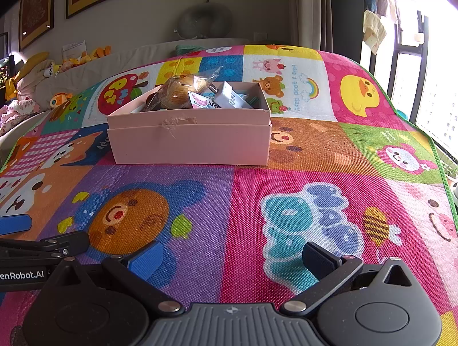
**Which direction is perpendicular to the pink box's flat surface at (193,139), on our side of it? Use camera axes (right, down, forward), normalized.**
(-0.07, 0.52, -0.85)

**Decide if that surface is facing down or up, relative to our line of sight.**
Down.

